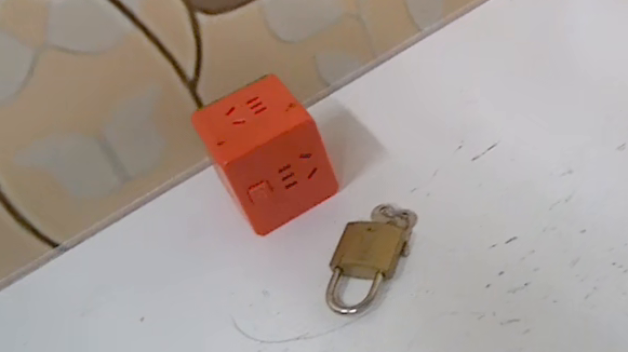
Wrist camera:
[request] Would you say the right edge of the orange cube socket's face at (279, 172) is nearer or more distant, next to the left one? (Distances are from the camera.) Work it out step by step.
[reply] Normal (right, down, forward): x=0.38, y=0.44, z=-0.81
Result: more distant
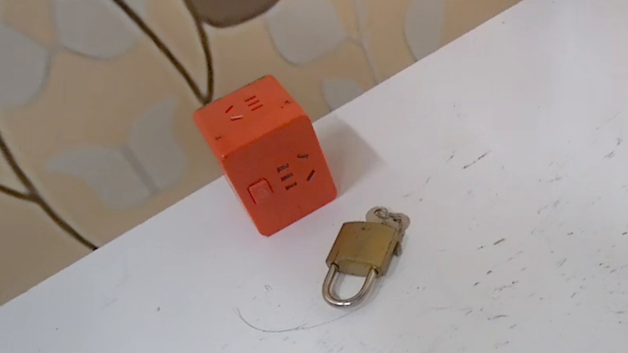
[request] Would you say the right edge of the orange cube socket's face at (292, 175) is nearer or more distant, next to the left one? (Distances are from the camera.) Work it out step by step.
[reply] Normal (right, down, forward): x=0.38, y=0.37, z=-0.85
Result: more distant
